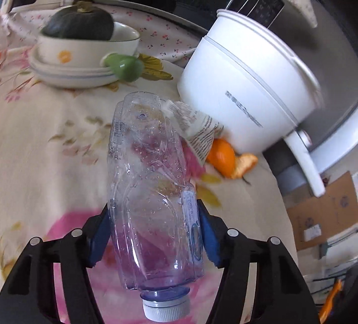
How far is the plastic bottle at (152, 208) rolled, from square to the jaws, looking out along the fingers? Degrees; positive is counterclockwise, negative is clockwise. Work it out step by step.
Ends: upper (136, 92); lower (171, 321)
Axis, lower to upper (right, down, forward): [-0.21, -0.89, 0.40]
Fingers: [-0.16, -0.25, 0.96]
Result: 11
